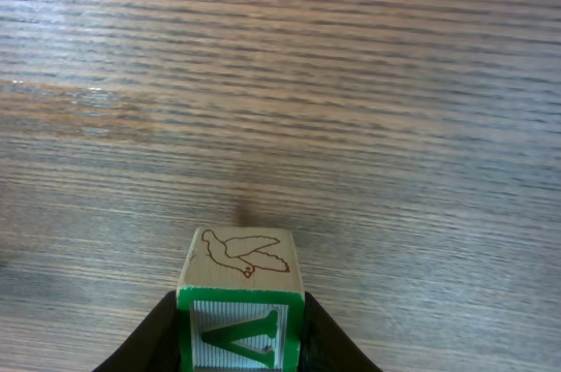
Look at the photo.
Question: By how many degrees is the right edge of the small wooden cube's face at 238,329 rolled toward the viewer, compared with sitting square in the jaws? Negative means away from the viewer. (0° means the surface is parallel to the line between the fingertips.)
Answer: 2

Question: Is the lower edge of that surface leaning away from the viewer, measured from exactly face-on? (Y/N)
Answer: Y

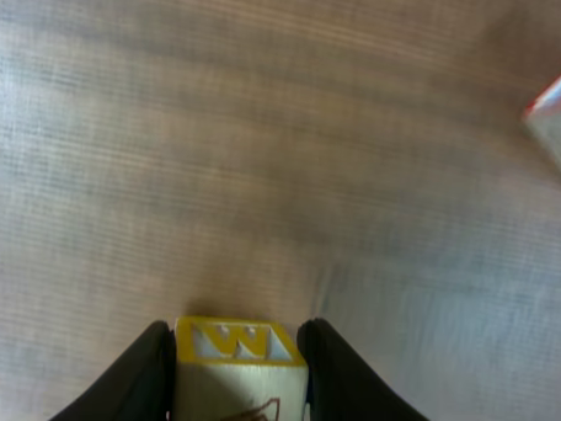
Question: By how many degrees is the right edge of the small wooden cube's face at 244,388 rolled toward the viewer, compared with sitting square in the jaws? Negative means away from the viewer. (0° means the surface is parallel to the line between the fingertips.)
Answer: -5

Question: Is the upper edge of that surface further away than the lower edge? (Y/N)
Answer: N

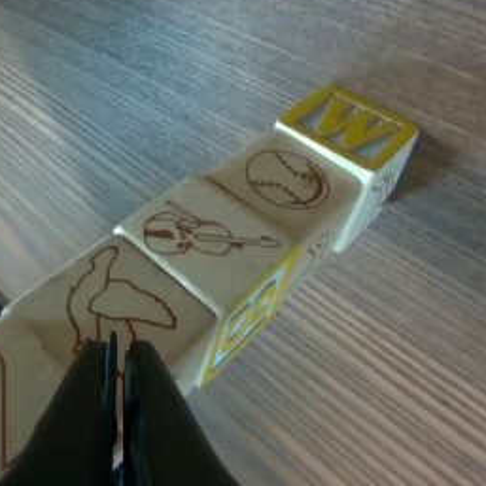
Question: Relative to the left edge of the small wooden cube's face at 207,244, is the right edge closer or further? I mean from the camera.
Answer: further

